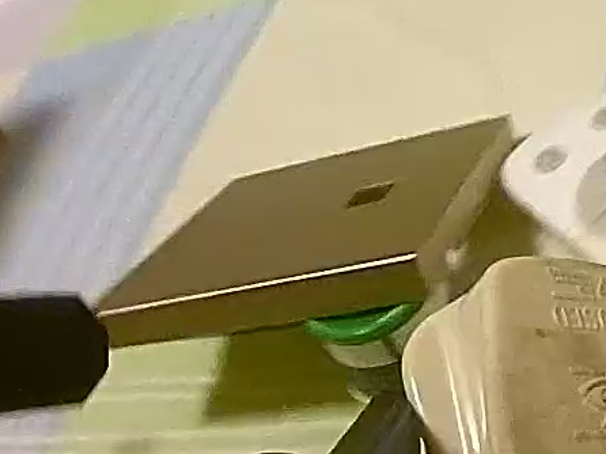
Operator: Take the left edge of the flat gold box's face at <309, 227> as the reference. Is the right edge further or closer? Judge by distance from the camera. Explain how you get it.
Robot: Normal (right, down, forward): (-0.36, -0.88, -0.32)
Result: closer
